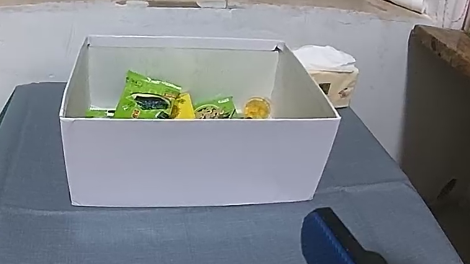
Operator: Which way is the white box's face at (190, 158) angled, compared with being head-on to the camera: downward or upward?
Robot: down
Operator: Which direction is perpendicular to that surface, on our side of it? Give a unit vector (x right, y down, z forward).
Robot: (0.20, 0.61, -0.77)
